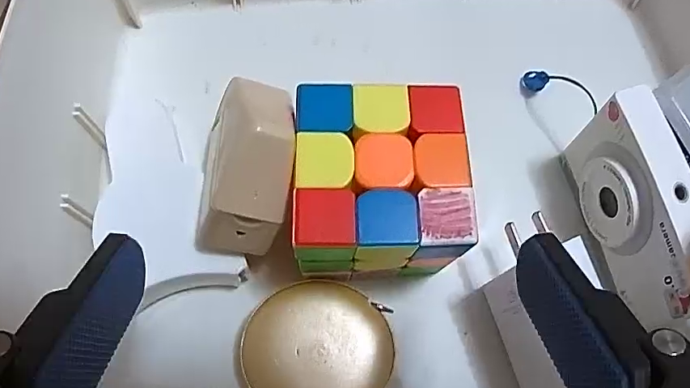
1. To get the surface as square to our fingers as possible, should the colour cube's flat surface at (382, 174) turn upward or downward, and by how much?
Turn it down by 45 degrees
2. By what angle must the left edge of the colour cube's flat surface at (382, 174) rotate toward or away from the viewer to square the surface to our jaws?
0 degrees
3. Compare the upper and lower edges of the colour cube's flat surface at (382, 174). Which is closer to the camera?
Lower
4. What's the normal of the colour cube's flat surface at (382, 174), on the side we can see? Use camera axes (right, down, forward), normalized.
[0.04, -0.33, -0.94]
